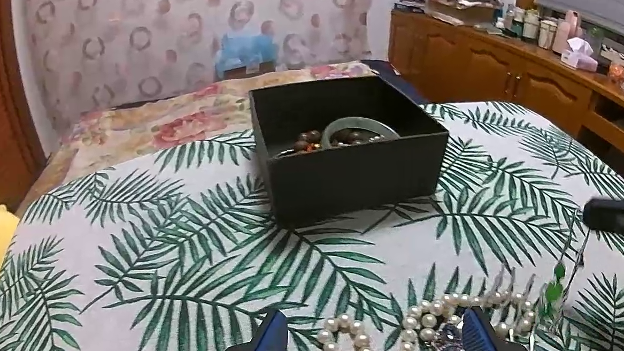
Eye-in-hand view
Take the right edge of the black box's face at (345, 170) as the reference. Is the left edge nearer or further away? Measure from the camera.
nearer

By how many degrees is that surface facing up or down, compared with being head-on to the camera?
down by 35°

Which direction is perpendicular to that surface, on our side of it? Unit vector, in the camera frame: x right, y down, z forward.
[0.27, 0.55, -0.79]

